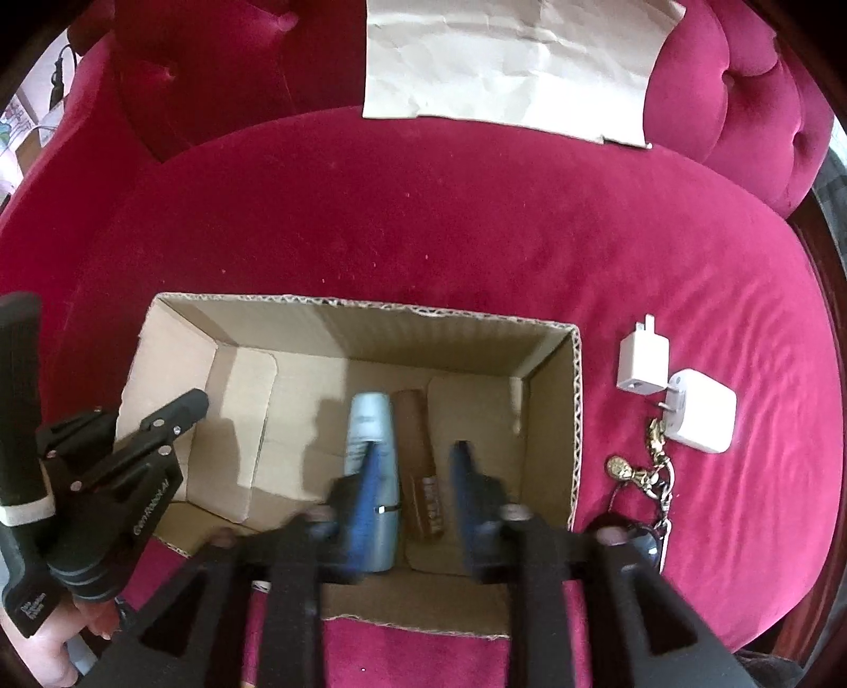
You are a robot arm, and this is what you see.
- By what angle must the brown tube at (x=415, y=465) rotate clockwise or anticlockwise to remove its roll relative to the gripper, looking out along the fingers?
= turn it clockwise by 9°
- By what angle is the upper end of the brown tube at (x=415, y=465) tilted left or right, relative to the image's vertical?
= left by 8°
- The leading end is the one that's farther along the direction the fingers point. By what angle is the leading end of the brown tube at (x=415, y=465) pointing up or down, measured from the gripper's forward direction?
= up by 58°
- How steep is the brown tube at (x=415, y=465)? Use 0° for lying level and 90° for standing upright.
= 1°
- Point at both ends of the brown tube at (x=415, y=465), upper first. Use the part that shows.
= (x=405, y=390) and (x=425, y=540)
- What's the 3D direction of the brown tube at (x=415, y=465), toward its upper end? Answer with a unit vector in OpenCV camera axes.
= (-0.13, -0.92, 0.36)
